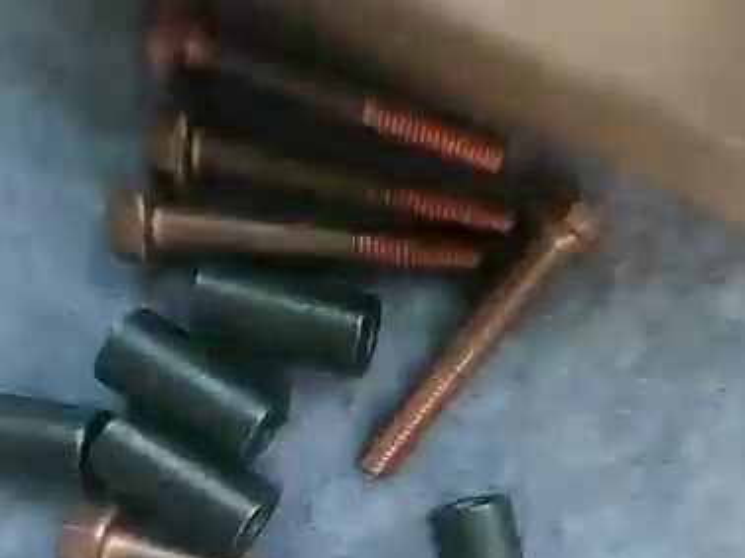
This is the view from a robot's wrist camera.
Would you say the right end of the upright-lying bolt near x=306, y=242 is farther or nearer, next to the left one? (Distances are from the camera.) Nearer
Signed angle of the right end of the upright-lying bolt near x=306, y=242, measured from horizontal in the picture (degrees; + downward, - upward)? 6
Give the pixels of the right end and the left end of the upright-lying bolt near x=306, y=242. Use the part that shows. x=481, y=260 and x=107, y=223
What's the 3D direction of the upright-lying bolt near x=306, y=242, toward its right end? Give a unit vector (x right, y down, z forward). (0.99, 0.07, -0.08)
